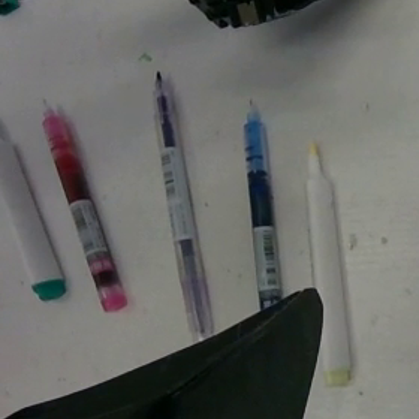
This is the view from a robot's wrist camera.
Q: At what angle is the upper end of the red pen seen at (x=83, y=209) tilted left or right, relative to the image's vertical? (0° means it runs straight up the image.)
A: 18° left
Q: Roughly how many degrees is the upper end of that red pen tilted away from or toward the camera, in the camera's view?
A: 29° away from the camera
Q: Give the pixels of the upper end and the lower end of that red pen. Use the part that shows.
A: (x=48, y=103) and (x=117, y=310)
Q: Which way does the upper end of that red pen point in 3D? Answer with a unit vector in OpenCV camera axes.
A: x=-0.31, y=-0.85, z=0.43
